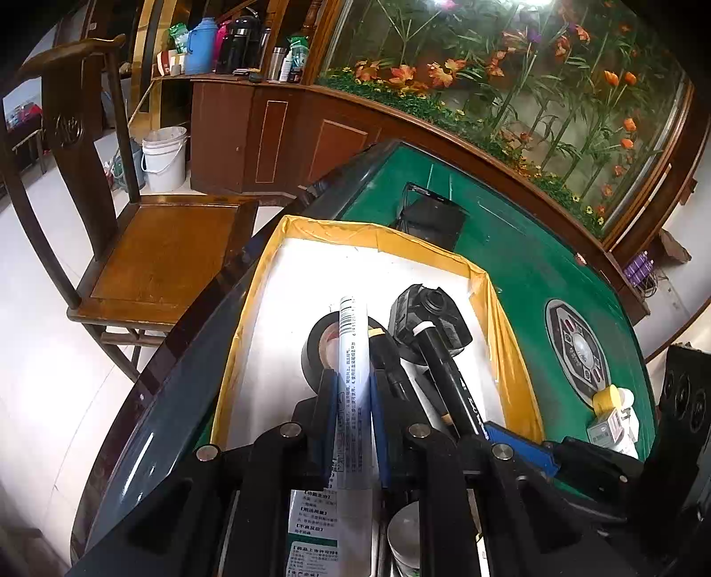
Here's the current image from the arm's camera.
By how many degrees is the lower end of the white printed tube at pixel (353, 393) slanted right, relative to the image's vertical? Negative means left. 0
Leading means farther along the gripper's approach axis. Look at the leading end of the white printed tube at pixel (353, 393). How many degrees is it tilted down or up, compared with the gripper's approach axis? Up by 44 degrees.
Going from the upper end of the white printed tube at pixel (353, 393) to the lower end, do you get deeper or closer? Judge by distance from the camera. Closer.
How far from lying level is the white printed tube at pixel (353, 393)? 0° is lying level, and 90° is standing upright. 7 degrees.
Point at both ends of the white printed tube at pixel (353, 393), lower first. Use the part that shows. (354, 488) and (352, 296)
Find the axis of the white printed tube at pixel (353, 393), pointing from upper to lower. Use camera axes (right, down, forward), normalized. x=0.01, y=0.82, z=-0.57
